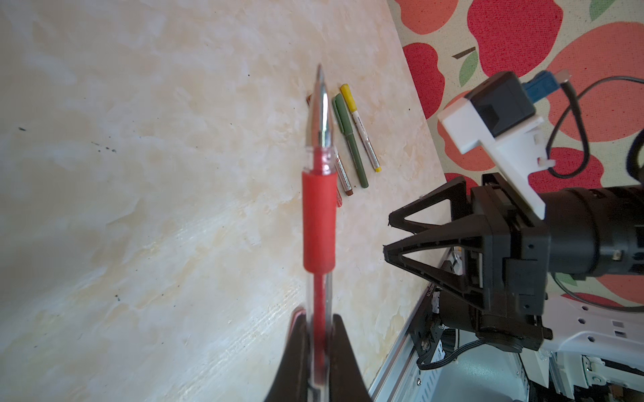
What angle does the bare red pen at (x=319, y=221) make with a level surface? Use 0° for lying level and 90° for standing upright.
21 degrees
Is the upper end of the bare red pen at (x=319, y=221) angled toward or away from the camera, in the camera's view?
toward
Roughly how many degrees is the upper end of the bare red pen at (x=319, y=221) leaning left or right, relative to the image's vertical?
right by 1 degree
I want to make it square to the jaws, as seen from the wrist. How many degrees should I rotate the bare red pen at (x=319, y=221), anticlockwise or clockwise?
0 degrees
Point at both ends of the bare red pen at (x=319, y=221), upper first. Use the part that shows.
(x=321, y=65) and (x=317, y=400)
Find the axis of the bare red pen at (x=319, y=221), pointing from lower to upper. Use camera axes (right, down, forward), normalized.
[0.01, -0.96, -0.26]
